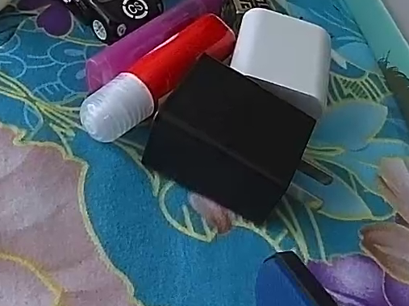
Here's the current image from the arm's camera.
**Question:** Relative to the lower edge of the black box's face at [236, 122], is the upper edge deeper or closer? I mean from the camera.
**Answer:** deeper

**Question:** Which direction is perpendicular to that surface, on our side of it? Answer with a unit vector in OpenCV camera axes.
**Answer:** [0.30, -0.54, -0.78]

